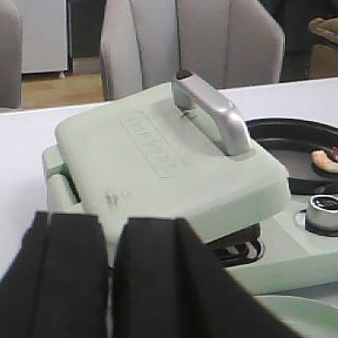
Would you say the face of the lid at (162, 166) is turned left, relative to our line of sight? yes
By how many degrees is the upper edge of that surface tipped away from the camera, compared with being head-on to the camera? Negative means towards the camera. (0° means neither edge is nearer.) 56
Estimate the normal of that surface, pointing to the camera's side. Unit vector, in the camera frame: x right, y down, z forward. [-0.22, -0.81, -0.54]
